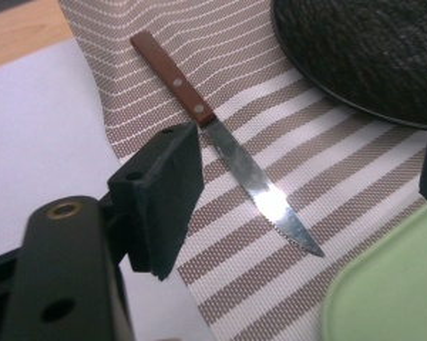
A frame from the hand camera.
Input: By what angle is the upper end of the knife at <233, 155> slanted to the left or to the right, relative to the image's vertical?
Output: 38 degrees left.
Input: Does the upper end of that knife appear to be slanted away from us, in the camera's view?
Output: Yes.
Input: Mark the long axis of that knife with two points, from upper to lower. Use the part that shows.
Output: <138, 33> and <317, 261>
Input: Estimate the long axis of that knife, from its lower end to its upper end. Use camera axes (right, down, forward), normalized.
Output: (-0.53, -0.73, 0.43)
